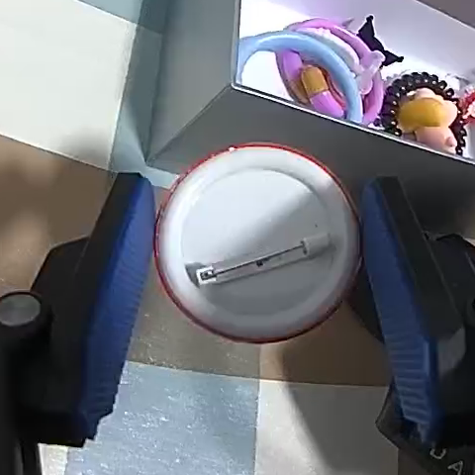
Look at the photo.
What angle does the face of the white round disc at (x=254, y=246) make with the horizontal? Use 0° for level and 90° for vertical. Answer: 33°.
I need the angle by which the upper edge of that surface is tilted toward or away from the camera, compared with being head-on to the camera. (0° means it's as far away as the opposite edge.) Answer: 6° away.
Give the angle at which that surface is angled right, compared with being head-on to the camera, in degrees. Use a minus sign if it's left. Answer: -2
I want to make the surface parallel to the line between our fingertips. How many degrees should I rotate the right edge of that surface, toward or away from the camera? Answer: Turn it 3° away from the camera.
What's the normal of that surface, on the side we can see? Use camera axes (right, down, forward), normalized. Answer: (-0.06, -0.12, -0.99)
